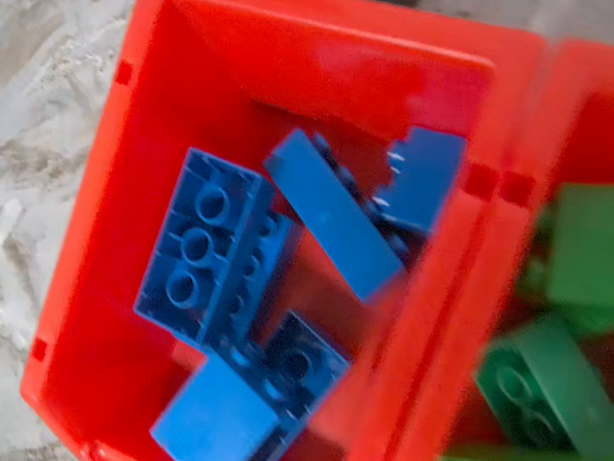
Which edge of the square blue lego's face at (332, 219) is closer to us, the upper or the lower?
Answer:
Lower.
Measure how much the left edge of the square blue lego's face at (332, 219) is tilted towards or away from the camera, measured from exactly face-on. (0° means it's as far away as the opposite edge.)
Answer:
9 degrees away.
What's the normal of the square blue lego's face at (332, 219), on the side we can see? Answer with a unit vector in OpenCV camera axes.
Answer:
[-0.21, -0.19, -0.96]
